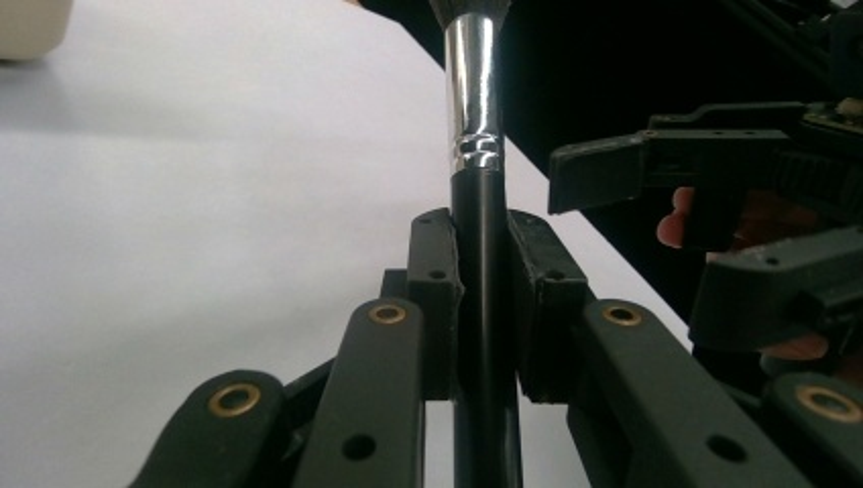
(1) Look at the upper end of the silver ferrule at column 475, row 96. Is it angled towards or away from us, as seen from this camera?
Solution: Away
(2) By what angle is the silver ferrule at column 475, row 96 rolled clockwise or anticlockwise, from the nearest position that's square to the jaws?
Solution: 2° anticlockwise
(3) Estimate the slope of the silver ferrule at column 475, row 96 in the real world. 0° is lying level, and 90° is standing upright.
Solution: 25°
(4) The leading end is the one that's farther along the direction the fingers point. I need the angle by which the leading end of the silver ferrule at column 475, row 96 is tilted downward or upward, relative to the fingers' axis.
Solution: 54° up
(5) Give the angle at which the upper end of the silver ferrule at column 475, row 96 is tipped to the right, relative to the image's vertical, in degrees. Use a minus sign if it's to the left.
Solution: -4
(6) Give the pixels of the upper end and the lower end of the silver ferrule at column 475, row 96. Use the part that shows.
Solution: column 469, row 14 and column 480, row 171
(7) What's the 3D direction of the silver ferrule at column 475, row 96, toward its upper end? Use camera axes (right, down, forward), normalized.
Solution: (-0.03, -0.95, 0.31)
